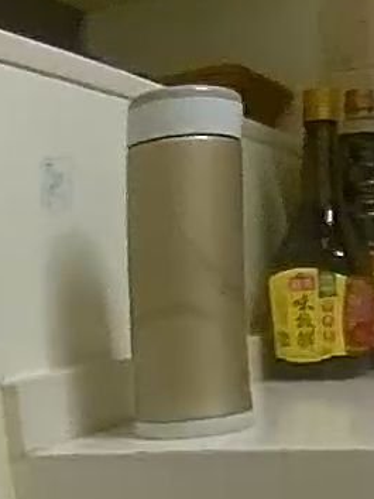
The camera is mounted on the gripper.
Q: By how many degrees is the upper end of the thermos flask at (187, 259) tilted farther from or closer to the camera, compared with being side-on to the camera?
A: 5 degrees farther
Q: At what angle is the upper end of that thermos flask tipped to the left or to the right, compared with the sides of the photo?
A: 1 degree left
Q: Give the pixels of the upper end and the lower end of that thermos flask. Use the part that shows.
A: (189, 84) and (193, 435)
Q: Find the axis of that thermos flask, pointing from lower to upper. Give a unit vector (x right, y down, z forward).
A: x=-0.04, y=-1.00, z=0.09
